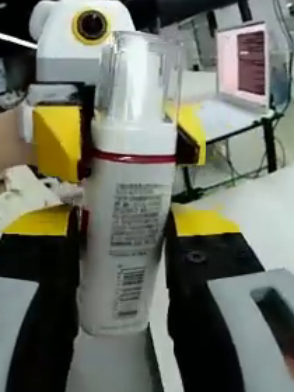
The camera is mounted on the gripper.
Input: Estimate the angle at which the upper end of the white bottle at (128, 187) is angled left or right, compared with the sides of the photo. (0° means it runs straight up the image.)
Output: right by 7 degrees
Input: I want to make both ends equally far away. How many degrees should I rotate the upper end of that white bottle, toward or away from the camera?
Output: turn it away from the camera by 20 degrees
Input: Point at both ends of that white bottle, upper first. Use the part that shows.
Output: (145, 33) and (108, 337)
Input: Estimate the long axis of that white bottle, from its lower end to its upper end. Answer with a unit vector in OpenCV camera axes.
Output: [0.12, -0.95, -0.28]
